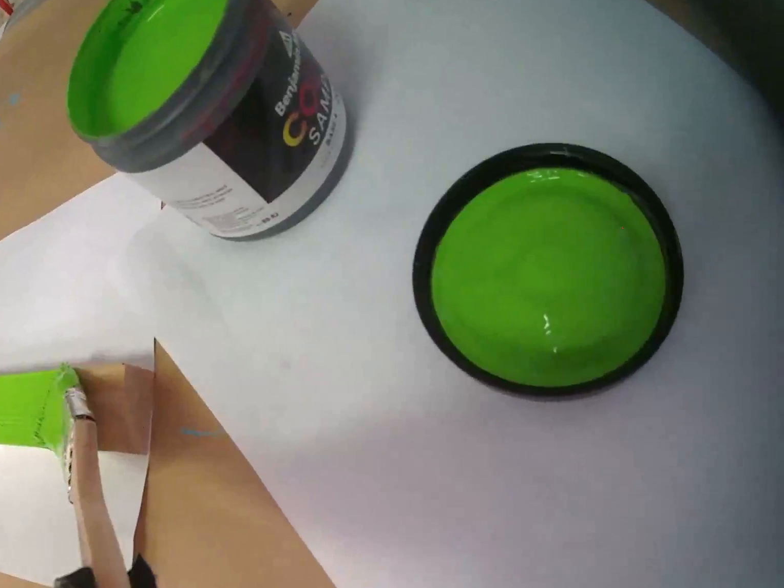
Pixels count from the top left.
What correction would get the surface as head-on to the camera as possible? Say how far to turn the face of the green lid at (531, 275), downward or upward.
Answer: turn it down by 21 degrees
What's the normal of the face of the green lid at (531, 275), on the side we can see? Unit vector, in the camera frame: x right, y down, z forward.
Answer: [-0.26, -0.32, -0.91]
